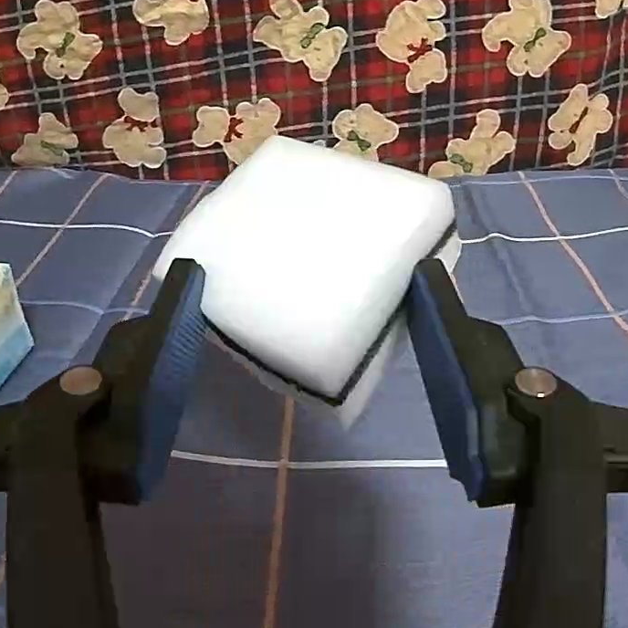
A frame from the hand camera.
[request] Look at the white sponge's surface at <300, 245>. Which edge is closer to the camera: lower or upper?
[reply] the lower edge
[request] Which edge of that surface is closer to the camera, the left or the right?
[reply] the right edge
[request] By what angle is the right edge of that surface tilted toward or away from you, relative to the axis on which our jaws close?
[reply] toward me by 14°
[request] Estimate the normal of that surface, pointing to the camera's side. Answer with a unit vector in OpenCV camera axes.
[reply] (-0.22, -0.51, -0.83)
